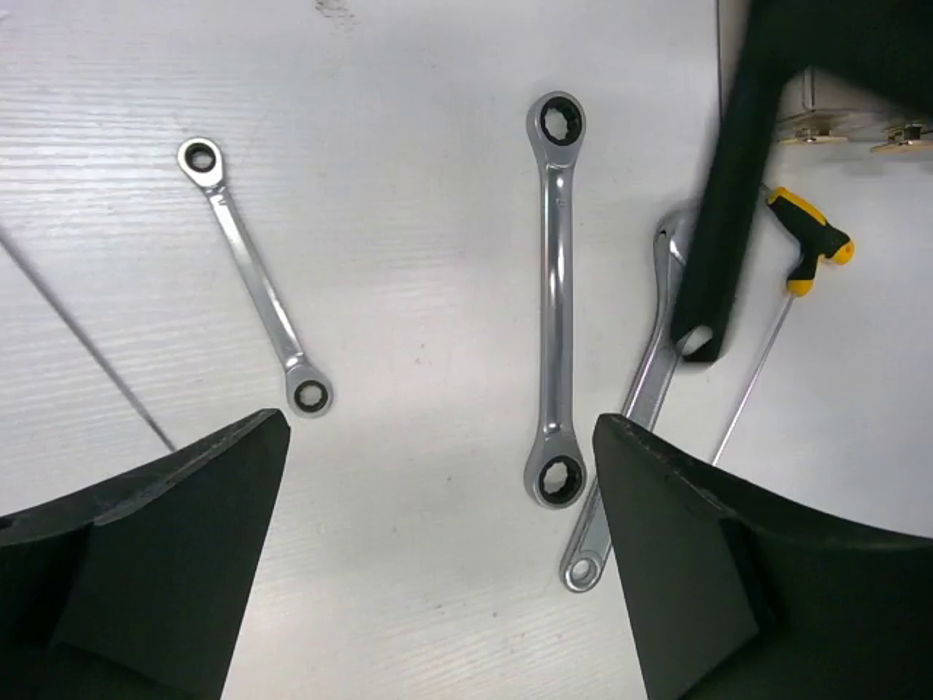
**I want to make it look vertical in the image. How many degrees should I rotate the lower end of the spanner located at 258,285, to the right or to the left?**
turn it left by 25°

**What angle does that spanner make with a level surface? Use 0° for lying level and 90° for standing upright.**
1°

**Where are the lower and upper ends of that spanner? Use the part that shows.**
319,416 and 191,139

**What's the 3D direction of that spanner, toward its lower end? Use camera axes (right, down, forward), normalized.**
(0.37, 0.91, 0.18)

